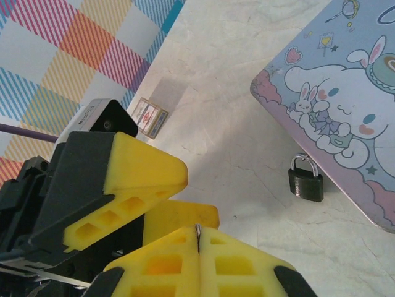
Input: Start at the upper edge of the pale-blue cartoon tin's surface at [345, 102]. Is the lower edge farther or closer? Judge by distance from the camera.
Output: closer
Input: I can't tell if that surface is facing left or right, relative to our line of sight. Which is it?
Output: left
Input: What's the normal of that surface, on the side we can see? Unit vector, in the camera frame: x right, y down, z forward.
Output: [-0.64, -0.31, -0.70]
